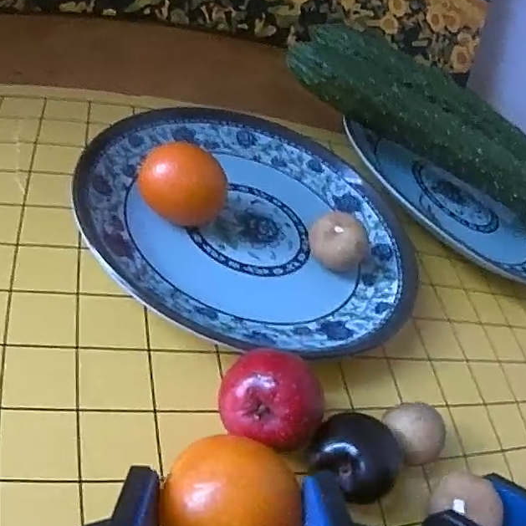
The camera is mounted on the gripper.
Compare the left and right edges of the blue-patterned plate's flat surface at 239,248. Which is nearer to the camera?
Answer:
the left edge
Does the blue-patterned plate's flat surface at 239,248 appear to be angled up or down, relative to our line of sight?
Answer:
up
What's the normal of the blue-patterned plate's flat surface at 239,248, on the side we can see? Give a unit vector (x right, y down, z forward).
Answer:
[0.35, -0.67, -0.66]
